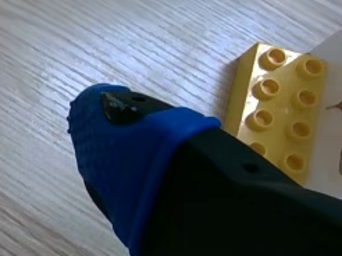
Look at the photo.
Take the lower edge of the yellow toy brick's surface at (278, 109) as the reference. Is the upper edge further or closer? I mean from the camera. further
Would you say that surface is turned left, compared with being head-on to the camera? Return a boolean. false
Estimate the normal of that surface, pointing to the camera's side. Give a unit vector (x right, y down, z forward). x=0.27, y=-0.24, z=-0.93
